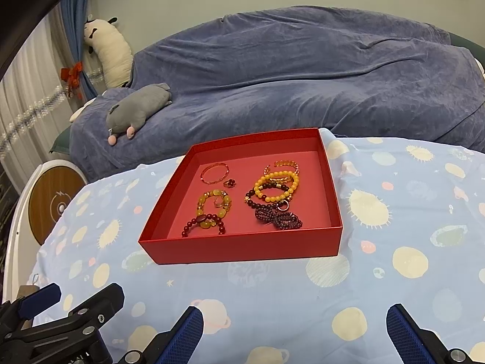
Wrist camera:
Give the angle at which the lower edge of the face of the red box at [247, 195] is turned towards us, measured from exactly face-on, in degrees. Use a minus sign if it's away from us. 51
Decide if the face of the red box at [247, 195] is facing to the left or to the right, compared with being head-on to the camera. left
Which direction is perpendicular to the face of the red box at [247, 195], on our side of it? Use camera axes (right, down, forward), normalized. [-0.23, -0.79, -0.57]
